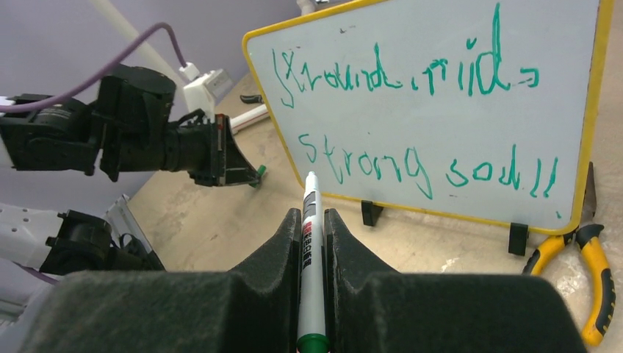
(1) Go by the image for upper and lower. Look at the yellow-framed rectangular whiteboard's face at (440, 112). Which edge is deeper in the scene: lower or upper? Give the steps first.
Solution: Normal (right, down, forward): x=-0.57, y=0.59, z=-0.57
Result: lower
